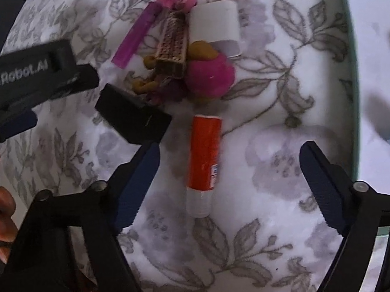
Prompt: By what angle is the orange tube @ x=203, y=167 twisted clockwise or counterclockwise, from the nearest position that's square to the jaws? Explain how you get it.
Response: Ends: upper x=210, y=116; lower x=196, y=217
Axis, lower to upper (right, down, forward): x=0.14, y=-0.97, z=-0.18
Fingers: x=0.14, y=-0.52, z=0.84
Result: 9° clockwise

